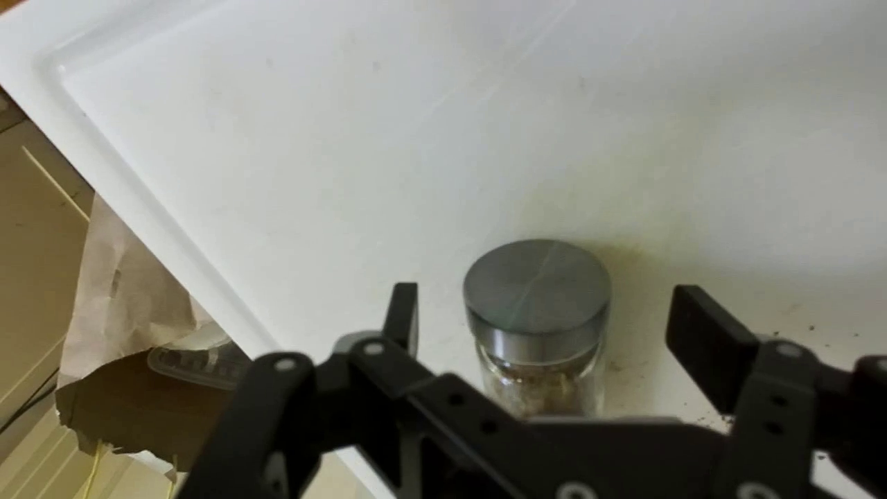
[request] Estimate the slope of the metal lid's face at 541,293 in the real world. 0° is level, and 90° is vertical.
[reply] 89°
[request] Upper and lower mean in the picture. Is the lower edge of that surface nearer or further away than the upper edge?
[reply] Nearer
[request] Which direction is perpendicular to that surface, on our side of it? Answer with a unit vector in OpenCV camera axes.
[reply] x=-0.13, y=-0.81, z=-0.58
